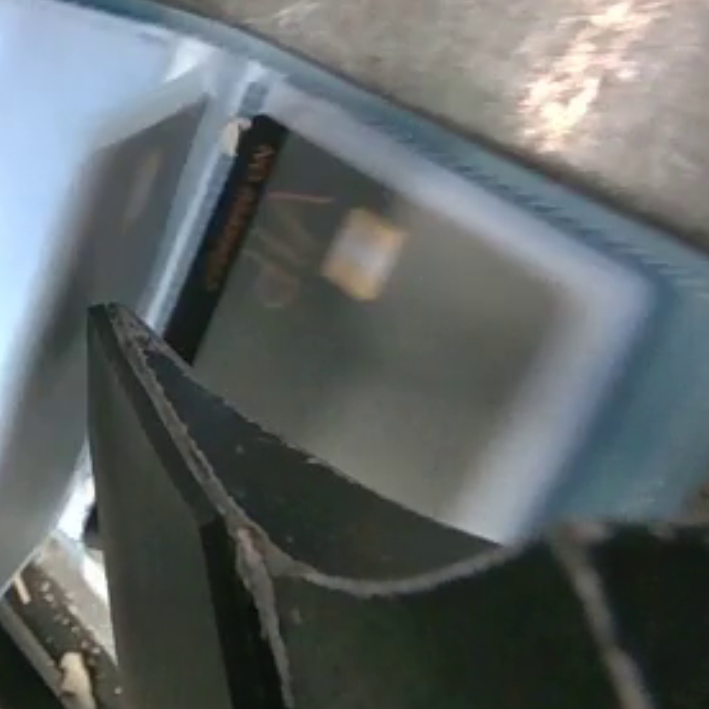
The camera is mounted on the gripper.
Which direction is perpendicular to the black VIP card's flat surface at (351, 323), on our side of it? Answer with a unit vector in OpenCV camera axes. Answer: (-0.48, 0.14, -0.86)
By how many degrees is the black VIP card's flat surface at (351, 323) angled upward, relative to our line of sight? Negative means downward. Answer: -8
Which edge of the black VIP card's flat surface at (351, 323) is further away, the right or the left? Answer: Left.
